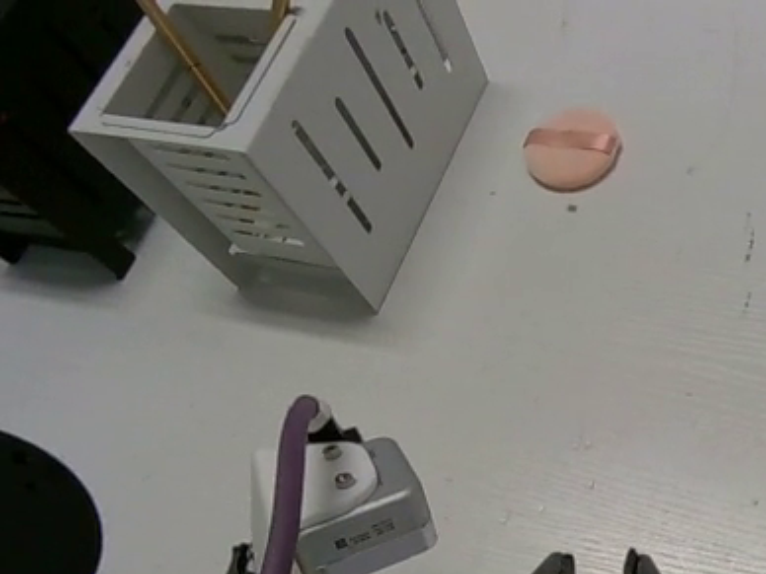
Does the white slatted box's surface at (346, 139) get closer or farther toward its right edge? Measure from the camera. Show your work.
Normal (right, down, forward): x=0.81, y=0.10, z=-0.58
Result: farther
